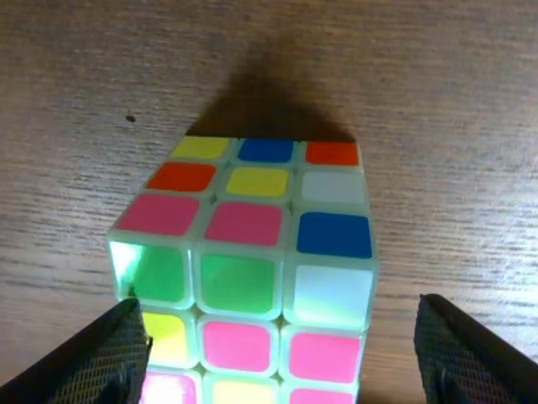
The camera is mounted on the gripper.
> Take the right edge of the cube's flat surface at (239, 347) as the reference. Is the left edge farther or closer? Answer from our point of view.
Farther
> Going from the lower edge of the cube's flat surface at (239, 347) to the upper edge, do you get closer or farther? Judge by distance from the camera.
Closer
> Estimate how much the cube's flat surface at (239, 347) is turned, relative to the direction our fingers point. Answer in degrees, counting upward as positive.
1
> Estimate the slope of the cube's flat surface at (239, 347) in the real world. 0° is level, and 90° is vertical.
2°
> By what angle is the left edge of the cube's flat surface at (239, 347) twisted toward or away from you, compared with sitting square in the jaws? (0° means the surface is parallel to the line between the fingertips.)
7° away
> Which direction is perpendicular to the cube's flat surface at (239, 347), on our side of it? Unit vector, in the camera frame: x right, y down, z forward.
[-0.16, 0.49, -0.86]
